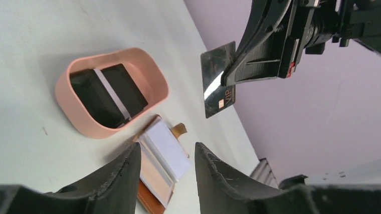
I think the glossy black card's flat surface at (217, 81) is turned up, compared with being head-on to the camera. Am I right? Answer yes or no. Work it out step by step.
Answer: Normal (right, down, forward): x=0.63, y=0.32, z=-0.71
Result: No
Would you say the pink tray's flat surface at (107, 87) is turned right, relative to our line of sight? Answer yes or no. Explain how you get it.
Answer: Normal (right, down, forward): x=0.83, y=-0.41, z=-0.39
Result: Yes
